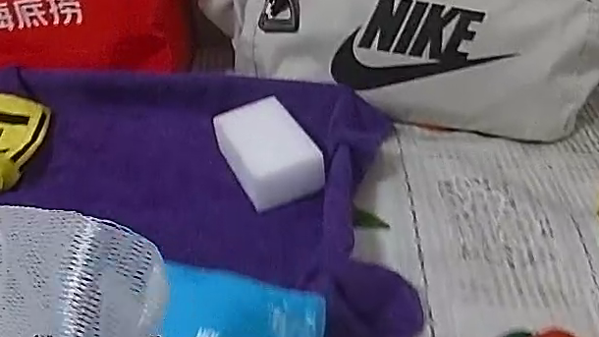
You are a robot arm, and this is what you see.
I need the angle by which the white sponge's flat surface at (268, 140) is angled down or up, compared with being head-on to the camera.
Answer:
52 degrees up.
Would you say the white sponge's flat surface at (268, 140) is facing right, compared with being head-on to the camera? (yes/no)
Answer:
No.
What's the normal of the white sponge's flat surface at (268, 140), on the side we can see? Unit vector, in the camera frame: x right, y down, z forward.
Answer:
[-0.08, -0.76, -0.65]
